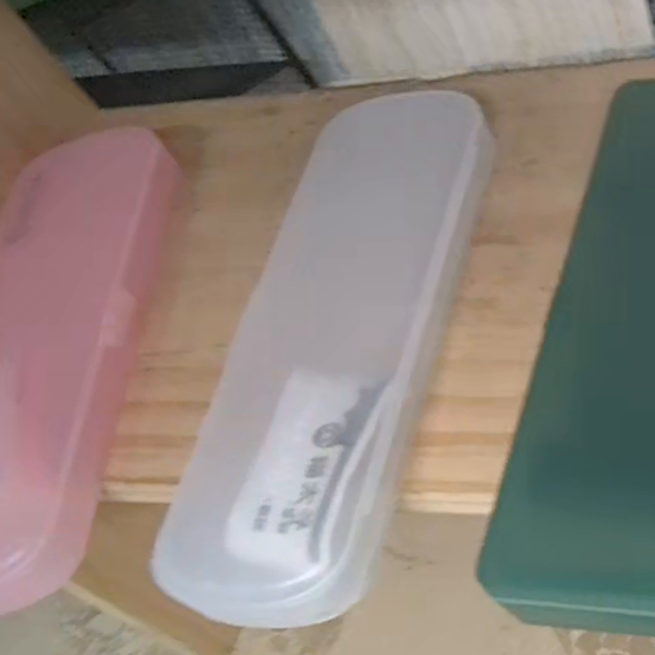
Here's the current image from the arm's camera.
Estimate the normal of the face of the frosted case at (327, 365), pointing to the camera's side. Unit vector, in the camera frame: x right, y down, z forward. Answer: x=-0.49, y=-0.62, z=-0.62
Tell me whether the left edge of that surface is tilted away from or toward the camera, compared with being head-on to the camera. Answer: Away.
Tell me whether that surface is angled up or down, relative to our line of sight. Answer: Up.
